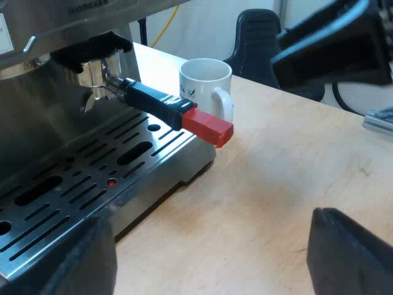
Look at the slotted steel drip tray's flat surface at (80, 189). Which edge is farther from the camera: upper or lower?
Upper.

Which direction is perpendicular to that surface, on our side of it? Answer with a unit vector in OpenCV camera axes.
[0.02, -0.80, -0.60]

